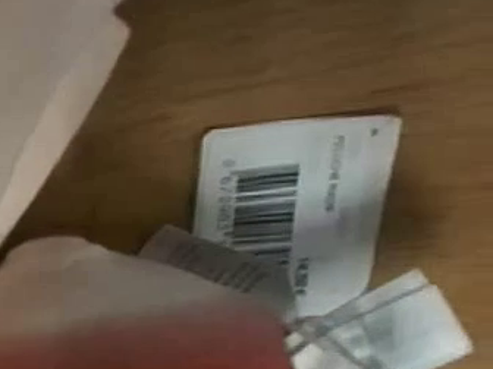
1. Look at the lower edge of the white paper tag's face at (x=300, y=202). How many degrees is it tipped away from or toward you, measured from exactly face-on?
Away by 27 degrees.
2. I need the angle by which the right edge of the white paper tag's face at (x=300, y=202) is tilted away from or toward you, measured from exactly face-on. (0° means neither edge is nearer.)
Away by 15 degrees.
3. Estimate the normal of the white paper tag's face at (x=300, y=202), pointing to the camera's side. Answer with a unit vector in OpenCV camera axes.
[0.20, 0.43, -0.88]
